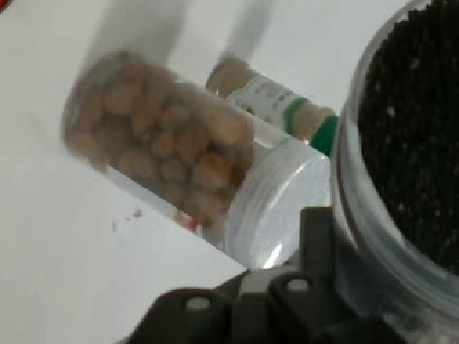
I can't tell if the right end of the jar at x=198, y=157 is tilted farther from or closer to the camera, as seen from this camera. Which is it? closer
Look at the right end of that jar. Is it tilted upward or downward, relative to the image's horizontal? down
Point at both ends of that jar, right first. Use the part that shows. x=311, y=231 and x=79, y=79
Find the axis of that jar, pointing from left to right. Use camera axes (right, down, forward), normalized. x=0.76, y=0.50, z=-0.41
